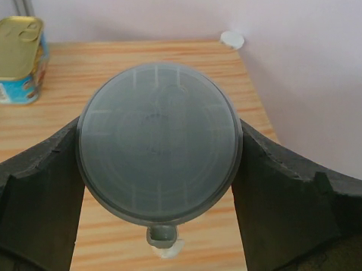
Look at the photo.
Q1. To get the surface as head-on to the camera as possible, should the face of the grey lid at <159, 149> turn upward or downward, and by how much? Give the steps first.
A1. Normal (right, down, forward): (0.03, -0.17, -0.99)
Result: turn it down by 7°

